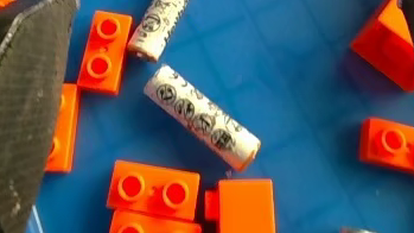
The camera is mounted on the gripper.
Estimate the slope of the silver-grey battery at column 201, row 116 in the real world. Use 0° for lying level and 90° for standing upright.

1°

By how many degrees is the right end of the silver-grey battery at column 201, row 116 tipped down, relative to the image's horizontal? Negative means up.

40

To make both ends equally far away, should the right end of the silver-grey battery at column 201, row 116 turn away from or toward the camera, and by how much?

turn it 2° away from the camera

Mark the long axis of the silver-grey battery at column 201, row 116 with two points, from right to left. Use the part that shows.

column 253, row 159 and column 152, row 75

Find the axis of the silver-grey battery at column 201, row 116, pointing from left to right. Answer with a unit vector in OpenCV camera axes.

(0.78, 0.63, -0.02)

